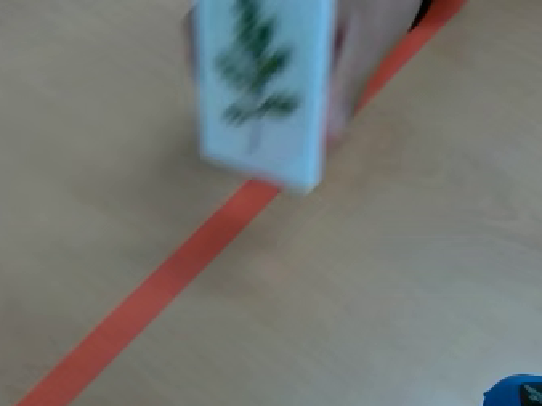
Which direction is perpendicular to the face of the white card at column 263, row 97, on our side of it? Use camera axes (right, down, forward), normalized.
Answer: (-0.46, 0.47, -0.75)
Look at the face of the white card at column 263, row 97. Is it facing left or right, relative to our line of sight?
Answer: Left.
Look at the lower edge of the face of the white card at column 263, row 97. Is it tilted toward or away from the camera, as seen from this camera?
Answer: Away from the camera.
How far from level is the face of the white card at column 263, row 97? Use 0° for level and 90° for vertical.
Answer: 74 degrees.
